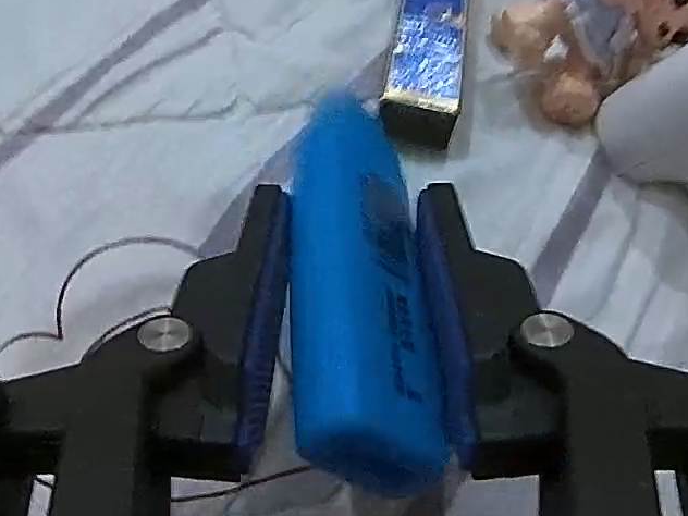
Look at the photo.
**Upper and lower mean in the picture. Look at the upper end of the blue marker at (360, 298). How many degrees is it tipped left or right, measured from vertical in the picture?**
5 deg left

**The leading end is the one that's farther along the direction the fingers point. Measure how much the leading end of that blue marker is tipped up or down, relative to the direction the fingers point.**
11 deg up

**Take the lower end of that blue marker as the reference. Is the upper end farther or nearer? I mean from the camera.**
farther

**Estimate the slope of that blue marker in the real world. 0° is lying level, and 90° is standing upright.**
15 deg

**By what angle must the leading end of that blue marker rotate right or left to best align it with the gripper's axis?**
turn it 2 deg right

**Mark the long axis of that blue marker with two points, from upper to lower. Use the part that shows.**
(342, 94) and (377, 499)

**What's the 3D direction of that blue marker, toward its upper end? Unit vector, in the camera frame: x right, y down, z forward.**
x=-0.05, y=-0.72, z=0.69

